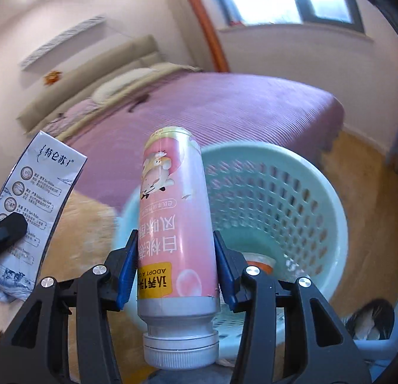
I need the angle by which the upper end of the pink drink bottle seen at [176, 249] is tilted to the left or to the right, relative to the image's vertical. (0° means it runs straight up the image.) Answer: 3° left.
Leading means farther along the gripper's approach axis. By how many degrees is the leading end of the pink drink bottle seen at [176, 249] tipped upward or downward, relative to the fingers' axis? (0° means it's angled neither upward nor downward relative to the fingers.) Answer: 42° up.
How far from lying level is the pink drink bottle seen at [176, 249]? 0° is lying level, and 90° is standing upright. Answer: 10°.
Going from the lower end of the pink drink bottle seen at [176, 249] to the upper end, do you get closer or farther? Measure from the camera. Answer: Farther.
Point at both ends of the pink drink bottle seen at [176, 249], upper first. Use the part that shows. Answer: [171, 126] and [182, 369]
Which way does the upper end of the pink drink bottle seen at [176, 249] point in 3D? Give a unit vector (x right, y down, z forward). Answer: [-0.11, -0.83, 0.54]
